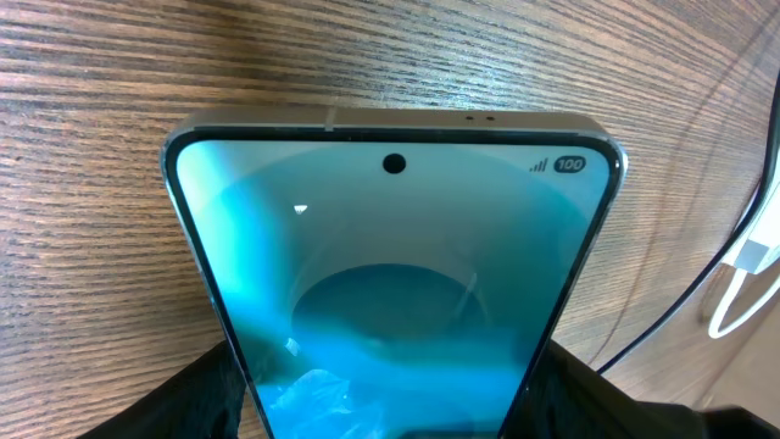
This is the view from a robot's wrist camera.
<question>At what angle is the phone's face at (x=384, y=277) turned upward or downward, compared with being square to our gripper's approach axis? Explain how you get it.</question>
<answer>Normal (right, down, forward): (0.03, 0.57, -0.82)
Fingers: (0.00, -0.44, 0.90)
Result: 9° downward</answer>
